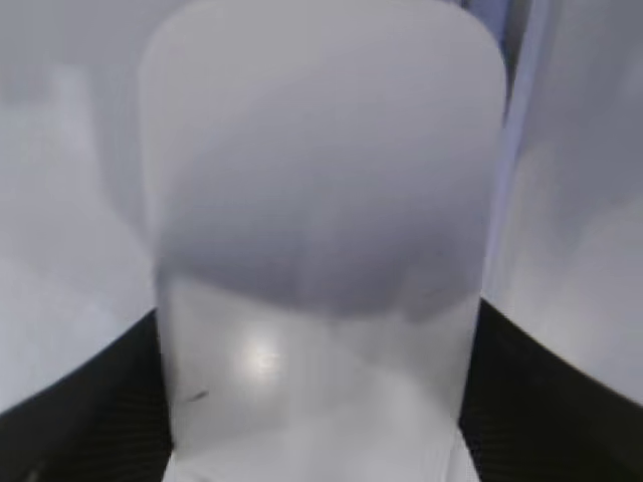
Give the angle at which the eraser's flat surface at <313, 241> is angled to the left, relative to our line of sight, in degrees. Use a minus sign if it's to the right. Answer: -2
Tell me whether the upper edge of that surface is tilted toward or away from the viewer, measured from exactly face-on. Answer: Toward
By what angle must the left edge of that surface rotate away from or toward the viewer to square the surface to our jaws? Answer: Turn it 1 degree away from the viewer
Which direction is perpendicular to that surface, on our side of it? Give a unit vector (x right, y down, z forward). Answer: [0.04, 0.36, -0.93]
